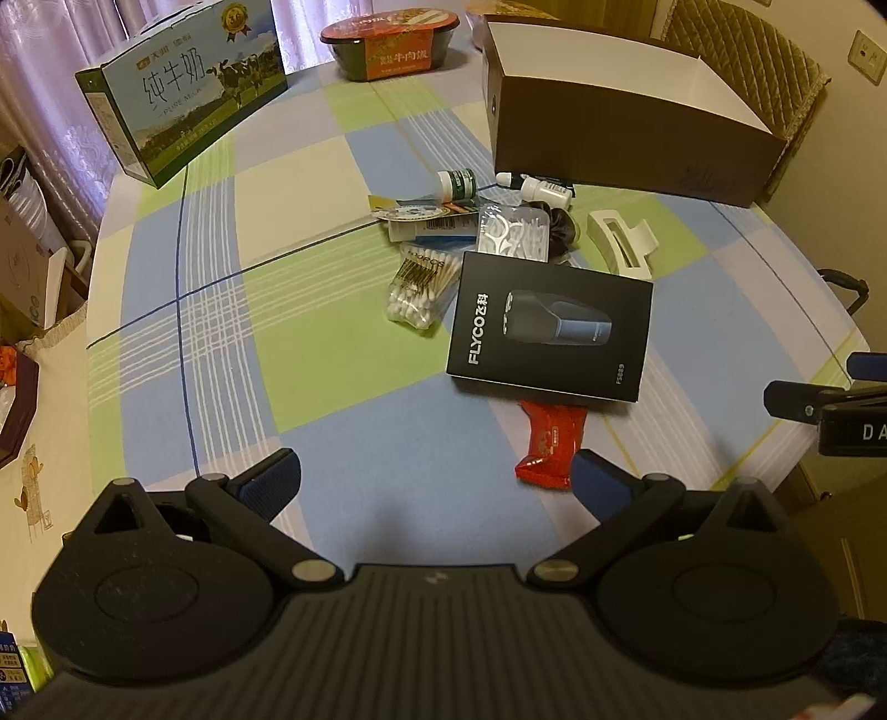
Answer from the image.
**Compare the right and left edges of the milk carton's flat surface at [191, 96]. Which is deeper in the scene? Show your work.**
Normal (right, down, forward): [0.88, 0.44, -0.20]
Result: Right.

